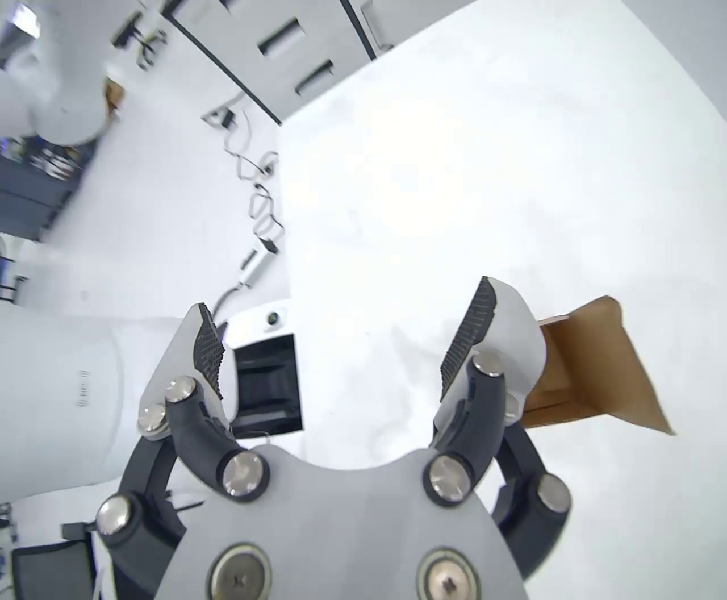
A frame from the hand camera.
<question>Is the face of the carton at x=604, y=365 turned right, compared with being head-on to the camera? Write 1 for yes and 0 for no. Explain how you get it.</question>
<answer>Normal (right, down, forward): [-0.91, 0.29, 0.30]
Result: 0</answer>
